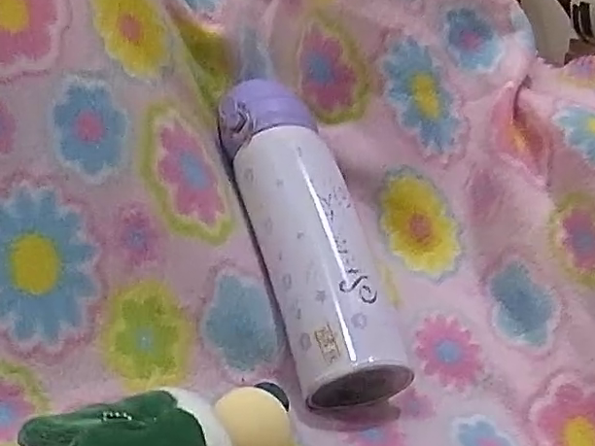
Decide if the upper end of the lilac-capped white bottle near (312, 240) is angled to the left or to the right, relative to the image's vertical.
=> to the left
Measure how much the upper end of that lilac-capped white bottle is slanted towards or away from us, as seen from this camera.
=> away from us by 31°
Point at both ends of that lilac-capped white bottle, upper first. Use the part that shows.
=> (241, 82) and (365, 405)
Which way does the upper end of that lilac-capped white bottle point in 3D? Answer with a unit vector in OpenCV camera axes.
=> x=-0.30, y=-0.81, z=0.51
